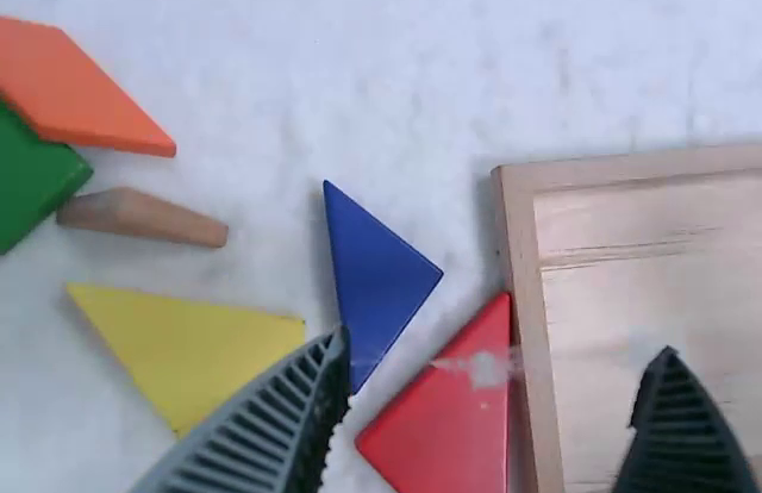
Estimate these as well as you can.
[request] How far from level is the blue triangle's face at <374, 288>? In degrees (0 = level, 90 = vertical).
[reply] 0°
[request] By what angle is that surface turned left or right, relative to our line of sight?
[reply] right by 8°
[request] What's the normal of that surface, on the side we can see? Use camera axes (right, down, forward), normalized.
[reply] [0.15, -0.10, -0.98]
